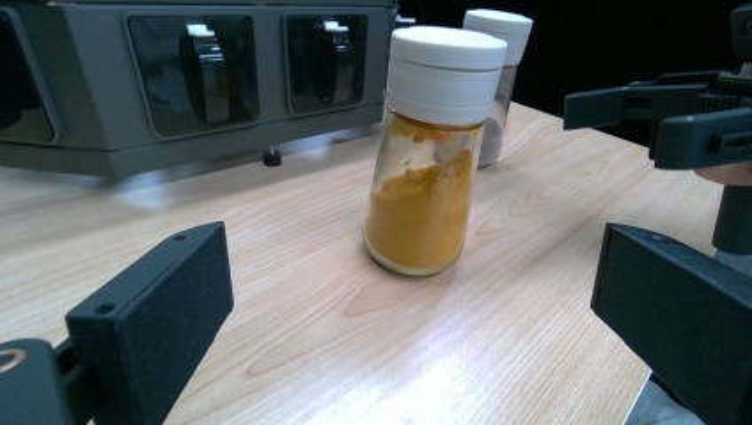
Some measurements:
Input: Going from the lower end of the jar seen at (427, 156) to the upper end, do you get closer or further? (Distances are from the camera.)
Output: closer
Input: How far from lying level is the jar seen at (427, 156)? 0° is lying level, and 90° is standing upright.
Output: 90°
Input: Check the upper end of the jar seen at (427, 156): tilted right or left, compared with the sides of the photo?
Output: right
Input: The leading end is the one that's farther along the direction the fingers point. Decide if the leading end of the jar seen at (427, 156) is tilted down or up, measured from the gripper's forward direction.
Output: down
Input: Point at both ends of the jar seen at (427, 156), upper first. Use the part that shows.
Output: (449, 28) and (407, 273)
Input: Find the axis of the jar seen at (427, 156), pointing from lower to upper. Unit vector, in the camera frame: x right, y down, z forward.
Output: (0.09, -0.84, -0.53)
